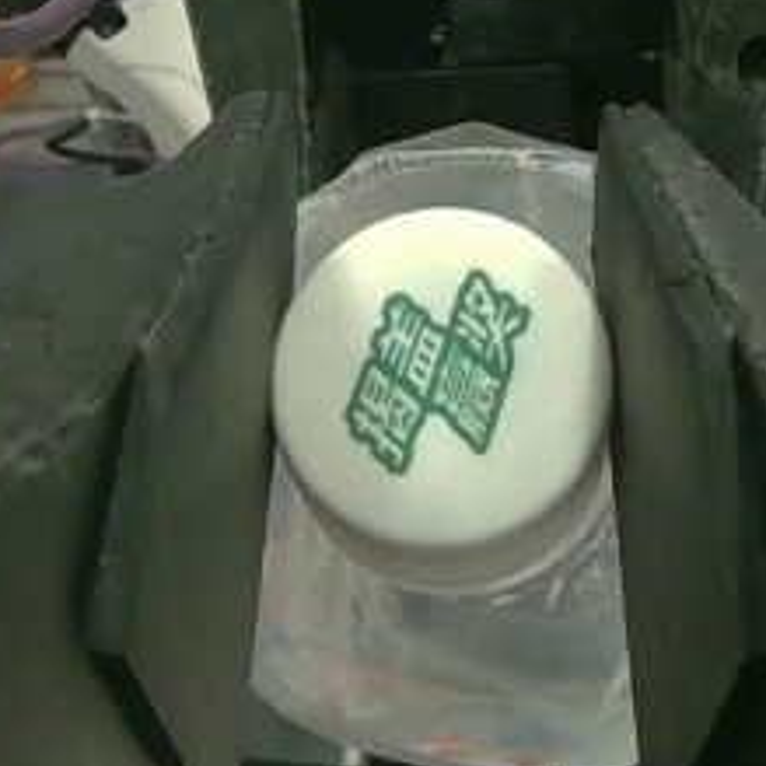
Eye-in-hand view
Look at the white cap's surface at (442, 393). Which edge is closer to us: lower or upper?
lower
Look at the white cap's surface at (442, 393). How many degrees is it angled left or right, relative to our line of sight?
left by 5°
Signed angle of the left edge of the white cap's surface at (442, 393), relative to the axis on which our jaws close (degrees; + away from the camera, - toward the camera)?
4
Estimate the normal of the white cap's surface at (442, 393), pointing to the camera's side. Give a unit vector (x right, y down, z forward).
(-0.11, -0.18, -0.98)
